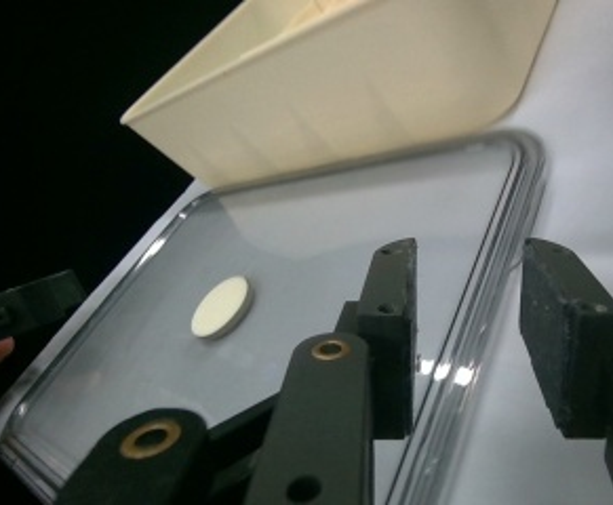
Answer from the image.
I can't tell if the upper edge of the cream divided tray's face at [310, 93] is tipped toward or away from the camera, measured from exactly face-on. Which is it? toward
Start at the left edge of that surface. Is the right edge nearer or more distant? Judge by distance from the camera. nearer
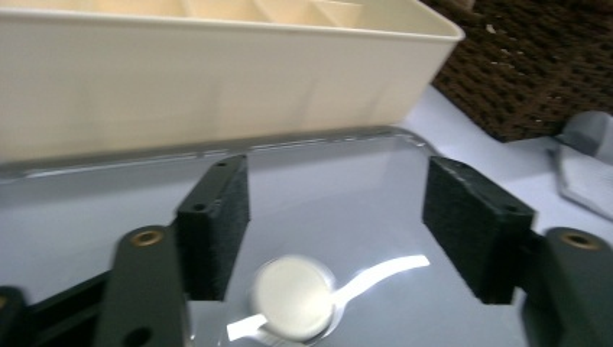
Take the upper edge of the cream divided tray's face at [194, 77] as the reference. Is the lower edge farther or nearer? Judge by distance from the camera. farther
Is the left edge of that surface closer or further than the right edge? closer
